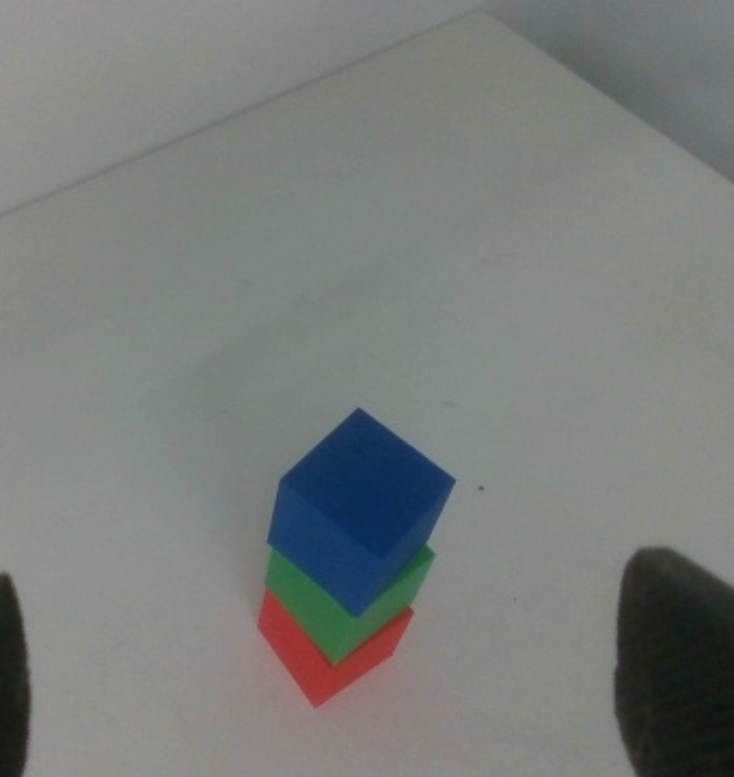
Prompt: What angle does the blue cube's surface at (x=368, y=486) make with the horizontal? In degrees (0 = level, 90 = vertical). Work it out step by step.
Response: Normal (right, down, forward): [0.12, -0.60, -0.79]
Up: [0.14, -0.63, -0.77]
Result: 2°.

